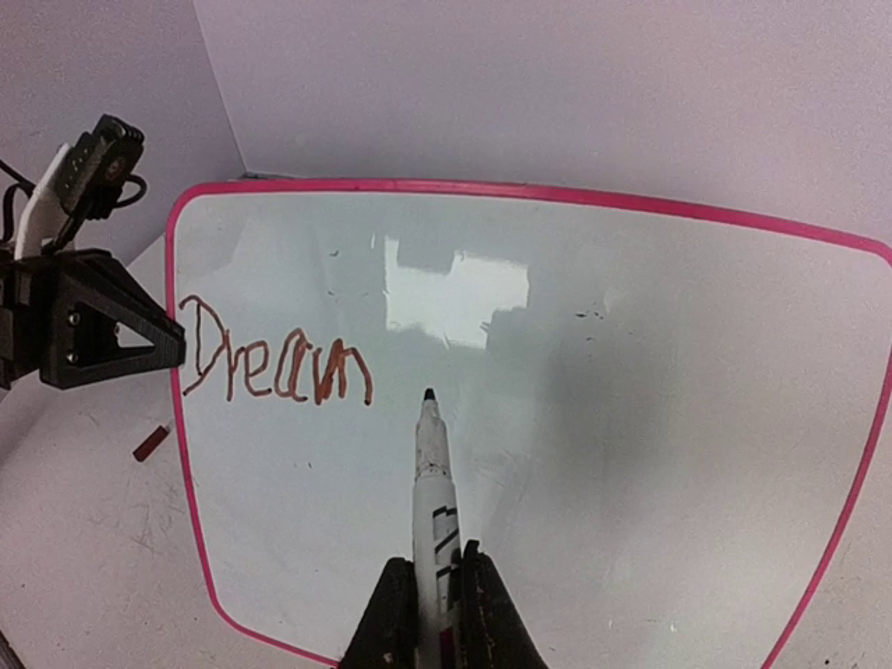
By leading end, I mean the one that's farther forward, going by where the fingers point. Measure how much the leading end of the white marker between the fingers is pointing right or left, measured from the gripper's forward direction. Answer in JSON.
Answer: {"direction": "left", "degrees": 1}
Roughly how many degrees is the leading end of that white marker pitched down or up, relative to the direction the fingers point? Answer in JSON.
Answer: {"direction": "up", "degrees": 3}
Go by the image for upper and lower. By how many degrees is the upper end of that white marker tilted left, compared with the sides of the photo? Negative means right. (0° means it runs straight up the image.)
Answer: 1
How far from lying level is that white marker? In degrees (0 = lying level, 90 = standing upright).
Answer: 17°
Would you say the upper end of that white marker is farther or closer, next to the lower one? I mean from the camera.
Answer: farther
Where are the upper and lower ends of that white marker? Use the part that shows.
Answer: (433, 389) and (438, 668)
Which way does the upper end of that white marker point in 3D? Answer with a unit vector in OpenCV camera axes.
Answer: x=-0.03, y=-0.49, z=0.87
